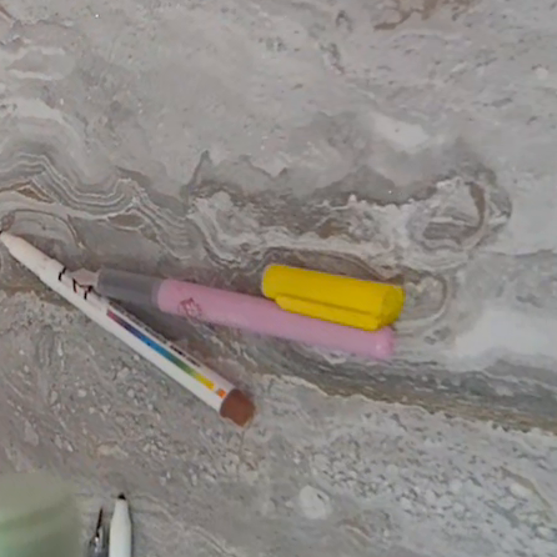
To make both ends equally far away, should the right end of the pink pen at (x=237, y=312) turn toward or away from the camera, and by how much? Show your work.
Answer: Ends: right (x=392, y=351); left (x=96, y=277)
Axis, left to right (right, down, forward): [0.89, 0.17, -0.42]
Result: Turn it 28 degrees away from the camera
